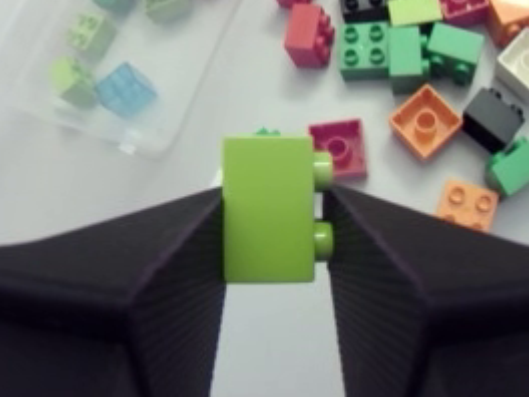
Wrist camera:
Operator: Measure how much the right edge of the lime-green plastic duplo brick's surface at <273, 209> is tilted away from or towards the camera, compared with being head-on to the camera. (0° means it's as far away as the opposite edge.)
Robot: 1 degree towards the camera.
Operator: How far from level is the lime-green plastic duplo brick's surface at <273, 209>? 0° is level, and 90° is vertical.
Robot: 20 degrees.
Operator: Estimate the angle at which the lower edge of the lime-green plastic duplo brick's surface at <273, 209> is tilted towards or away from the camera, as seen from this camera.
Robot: 4 degrees away from the camera.
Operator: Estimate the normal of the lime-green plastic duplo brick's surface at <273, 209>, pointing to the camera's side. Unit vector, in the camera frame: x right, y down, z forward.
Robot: x=-0.04, y=0.05, z=-1.00
